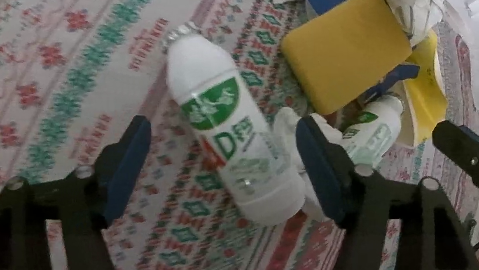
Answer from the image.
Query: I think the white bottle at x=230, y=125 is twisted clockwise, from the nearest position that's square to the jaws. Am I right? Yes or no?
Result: no
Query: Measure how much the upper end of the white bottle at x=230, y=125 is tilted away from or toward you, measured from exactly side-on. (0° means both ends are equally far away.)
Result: 3° toward
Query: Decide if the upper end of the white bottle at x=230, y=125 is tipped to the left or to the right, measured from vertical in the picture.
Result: left
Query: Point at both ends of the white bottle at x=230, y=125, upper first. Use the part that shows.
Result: x=177, y=27 and x=286, y=220
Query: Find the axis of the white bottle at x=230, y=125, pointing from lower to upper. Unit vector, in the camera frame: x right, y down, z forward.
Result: (-0.49, -0.87, -0.09)
